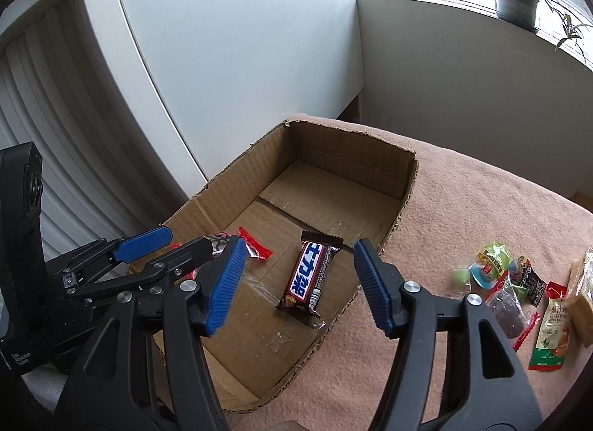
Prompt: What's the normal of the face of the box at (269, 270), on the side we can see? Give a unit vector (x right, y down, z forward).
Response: (-0.17, -0.58, -0.80)

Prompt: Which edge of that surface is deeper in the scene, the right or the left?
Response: the left edge

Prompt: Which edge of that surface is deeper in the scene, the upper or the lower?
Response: the upper edge

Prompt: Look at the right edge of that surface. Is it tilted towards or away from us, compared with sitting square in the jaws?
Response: towards us

